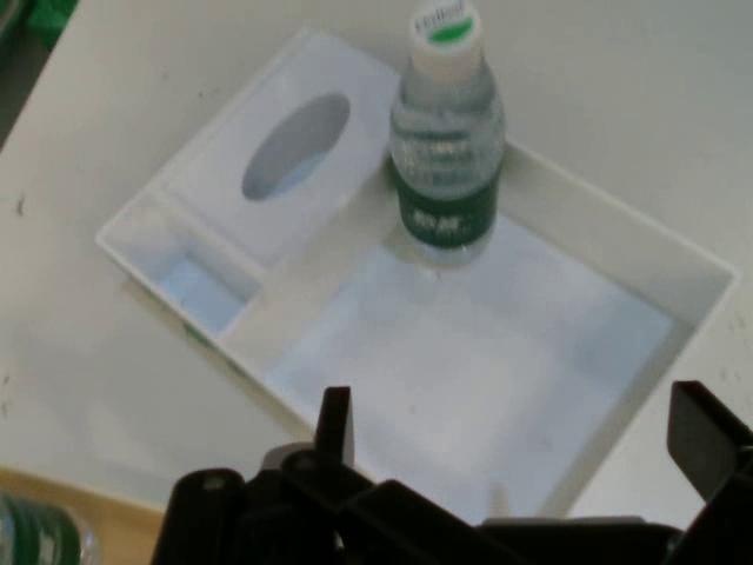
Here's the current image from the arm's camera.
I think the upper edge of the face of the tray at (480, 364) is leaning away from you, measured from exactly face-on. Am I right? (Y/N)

Y

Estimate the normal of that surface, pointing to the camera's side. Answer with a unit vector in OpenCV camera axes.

[-0.12, -0.40, -0.91]

